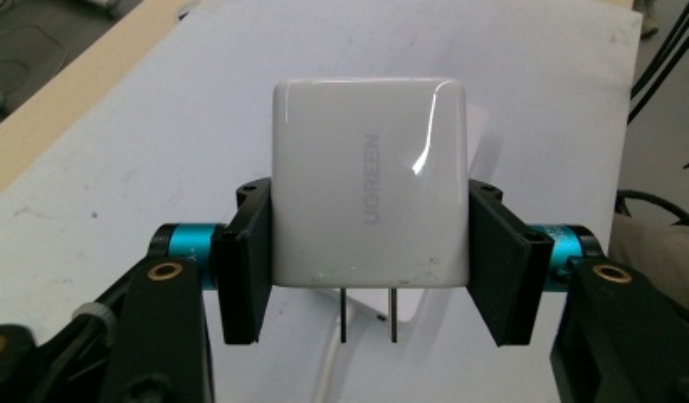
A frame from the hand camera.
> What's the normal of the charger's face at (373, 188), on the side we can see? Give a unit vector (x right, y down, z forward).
[-0.01, -0.01, -1.00]
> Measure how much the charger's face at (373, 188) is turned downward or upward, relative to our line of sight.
2° upward
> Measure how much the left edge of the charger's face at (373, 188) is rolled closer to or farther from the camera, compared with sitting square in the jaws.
2° farther from the camera
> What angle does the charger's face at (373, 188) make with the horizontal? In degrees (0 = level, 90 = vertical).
28°
